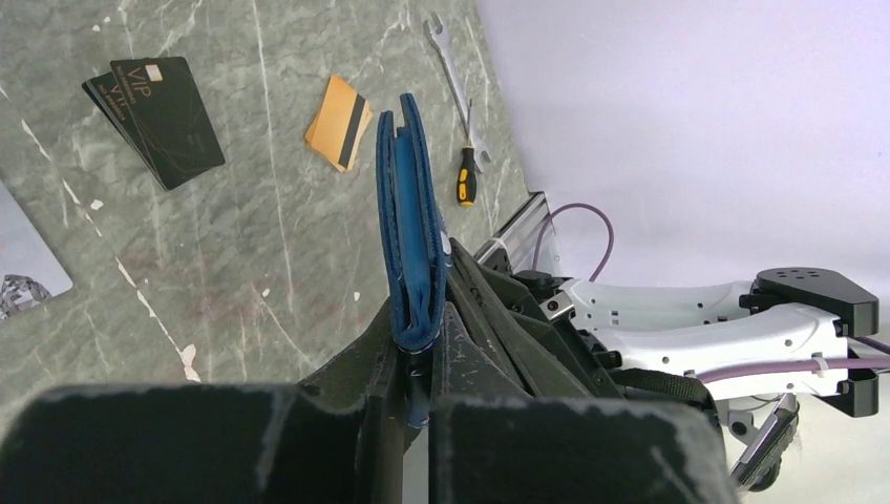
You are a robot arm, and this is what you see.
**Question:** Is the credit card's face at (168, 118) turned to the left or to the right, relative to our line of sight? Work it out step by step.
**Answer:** Normal (right, down, forward): (0.80, -0.03, -0.59)
Result: To the right

